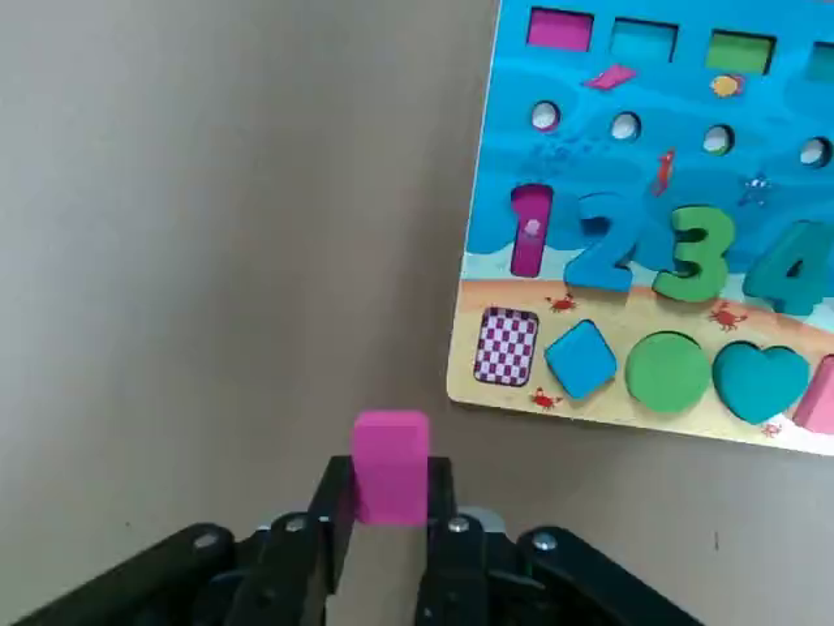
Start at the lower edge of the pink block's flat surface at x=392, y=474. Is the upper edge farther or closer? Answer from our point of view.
closer

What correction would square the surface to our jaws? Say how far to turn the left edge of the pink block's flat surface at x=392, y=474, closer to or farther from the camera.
turn it farther from the camera by 2°

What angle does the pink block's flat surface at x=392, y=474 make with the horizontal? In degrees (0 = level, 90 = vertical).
7°

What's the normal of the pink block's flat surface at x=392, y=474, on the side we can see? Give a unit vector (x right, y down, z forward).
(0.01, 0.08, -1.00)

